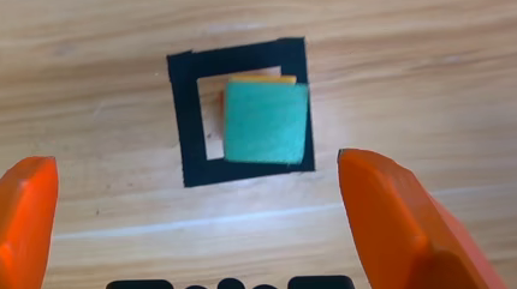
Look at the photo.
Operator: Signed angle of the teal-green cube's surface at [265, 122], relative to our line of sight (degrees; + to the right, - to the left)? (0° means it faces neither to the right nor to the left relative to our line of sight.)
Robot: 3
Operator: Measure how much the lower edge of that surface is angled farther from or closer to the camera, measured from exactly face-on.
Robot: 8 degrees farther
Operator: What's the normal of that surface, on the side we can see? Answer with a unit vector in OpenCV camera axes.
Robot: [0.04, 0.18, -0.98]
